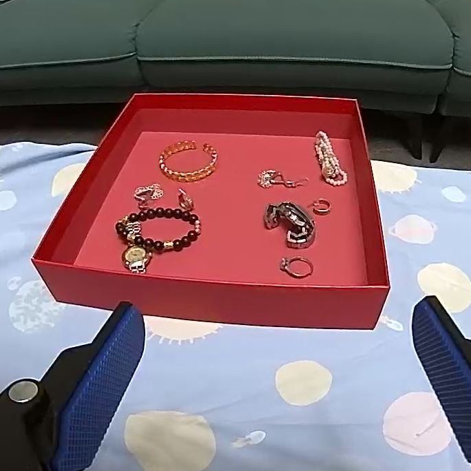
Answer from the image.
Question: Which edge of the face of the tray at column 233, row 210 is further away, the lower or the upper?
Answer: Upper.

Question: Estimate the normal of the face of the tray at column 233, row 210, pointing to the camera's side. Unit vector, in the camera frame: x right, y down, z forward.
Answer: [-0.05, -0.69, -0.72]

